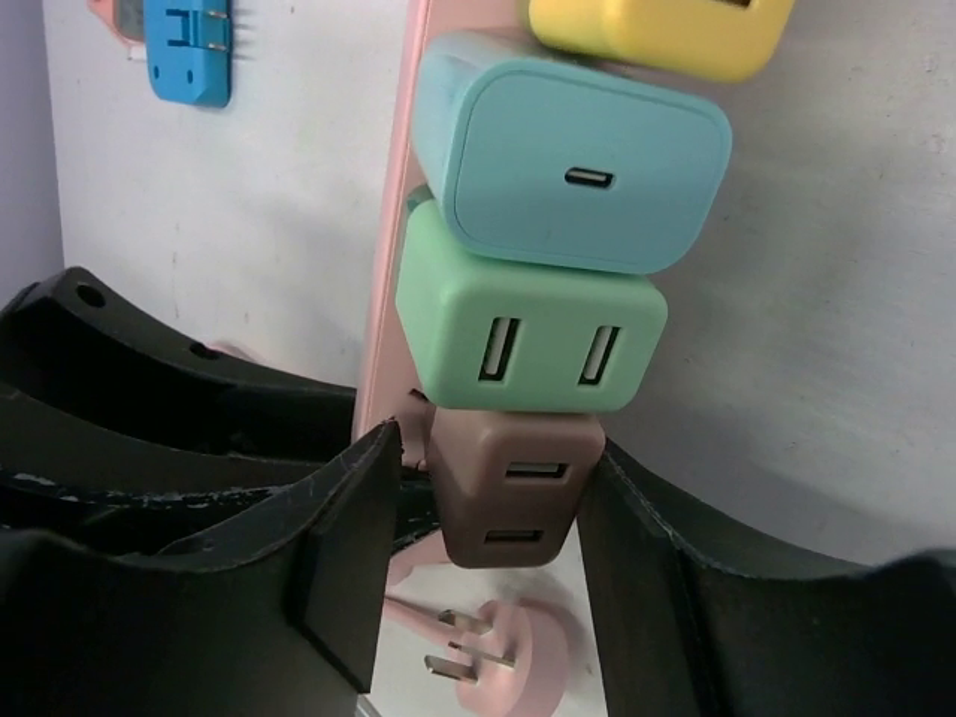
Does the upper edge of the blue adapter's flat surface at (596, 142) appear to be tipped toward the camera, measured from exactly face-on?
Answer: Yes
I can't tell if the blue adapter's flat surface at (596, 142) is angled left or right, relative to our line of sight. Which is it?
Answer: Right
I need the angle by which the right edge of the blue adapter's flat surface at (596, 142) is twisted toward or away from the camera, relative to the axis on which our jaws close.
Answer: Away from the camera by 9 degrees
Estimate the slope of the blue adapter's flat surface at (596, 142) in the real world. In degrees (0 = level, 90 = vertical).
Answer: 54 degrees
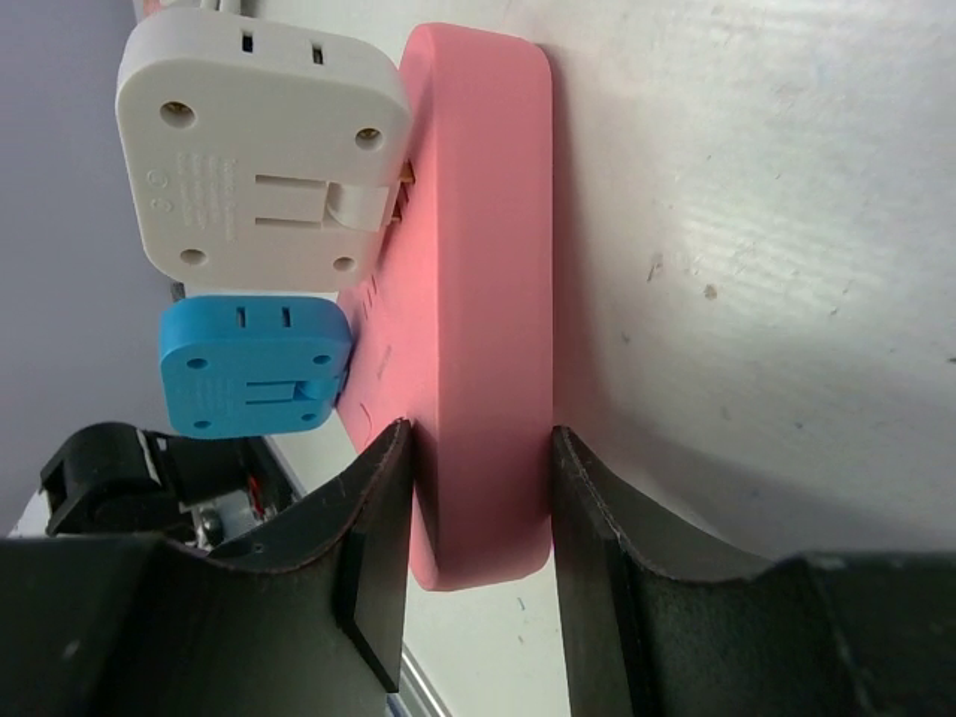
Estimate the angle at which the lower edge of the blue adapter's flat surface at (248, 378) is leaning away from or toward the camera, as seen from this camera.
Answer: Away from the camera by 55 degrees
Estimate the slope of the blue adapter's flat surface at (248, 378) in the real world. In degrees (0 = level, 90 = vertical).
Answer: 76 degrees
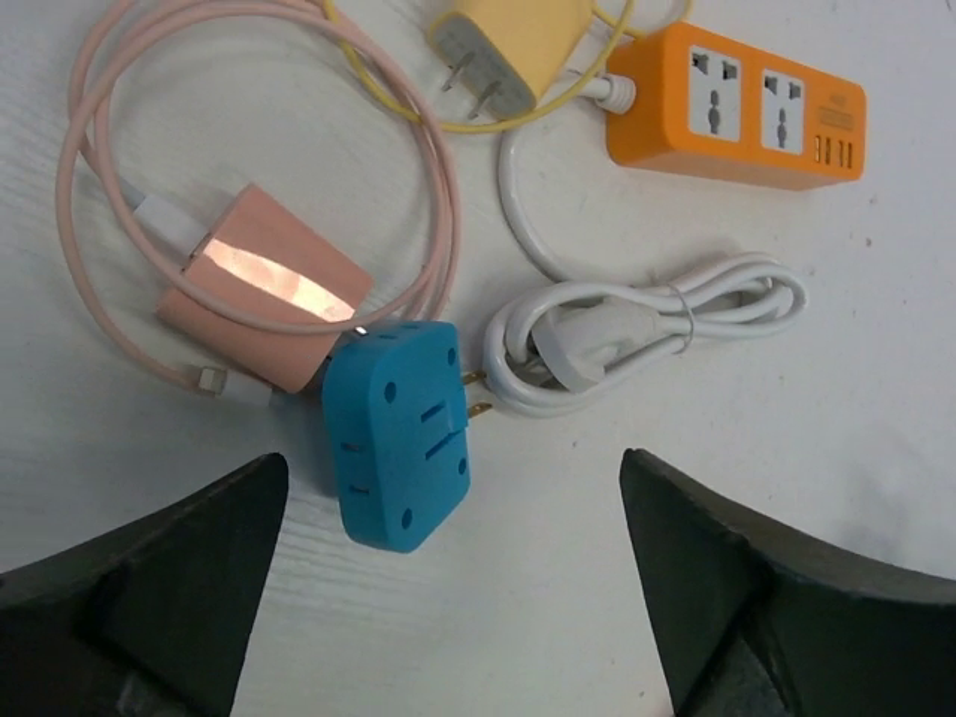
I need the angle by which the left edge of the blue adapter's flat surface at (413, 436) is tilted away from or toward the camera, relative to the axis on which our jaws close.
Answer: Toward the camera by 64 degrees
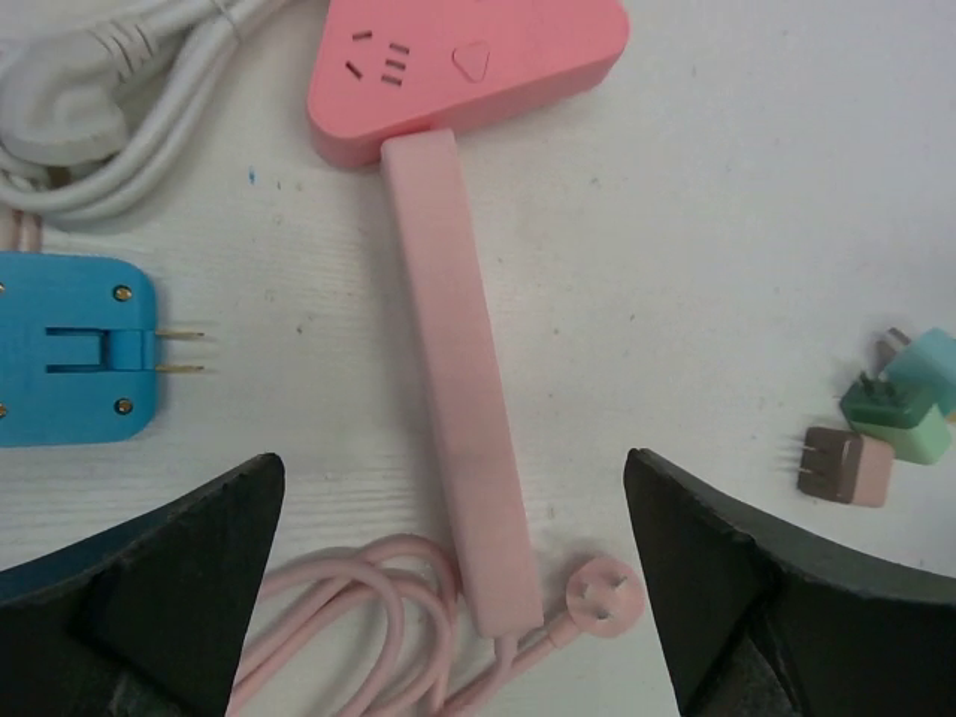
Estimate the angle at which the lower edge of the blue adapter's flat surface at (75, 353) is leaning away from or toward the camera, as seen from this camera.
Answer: Away from the camera by 2 degrees
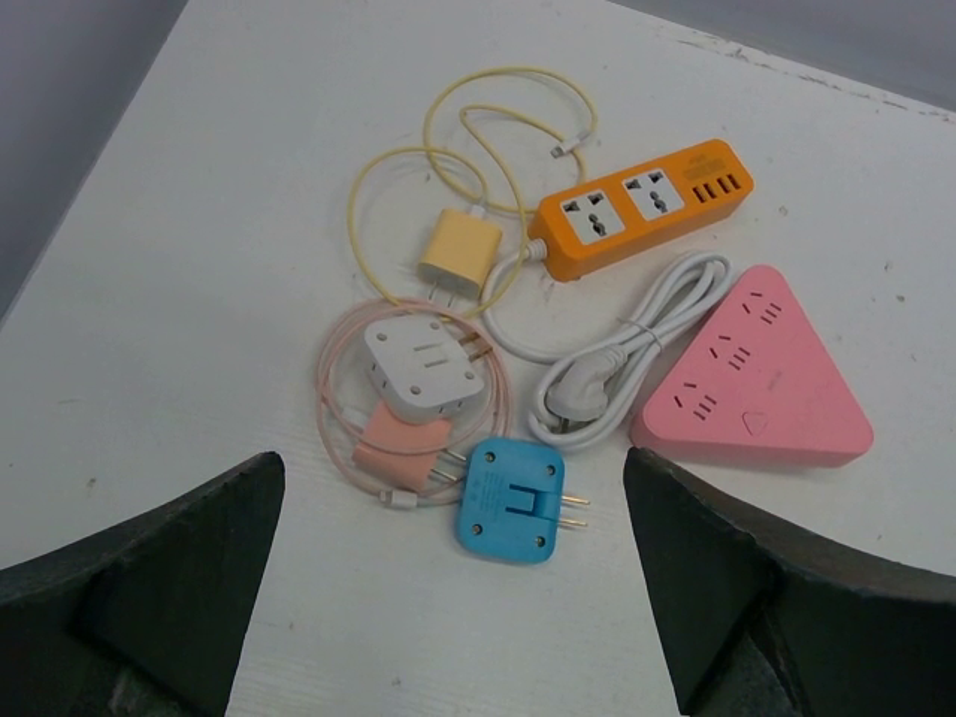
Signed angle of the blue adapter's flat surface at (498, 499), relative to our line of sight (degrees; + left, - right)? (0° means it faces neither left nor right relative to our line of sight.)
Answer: -14
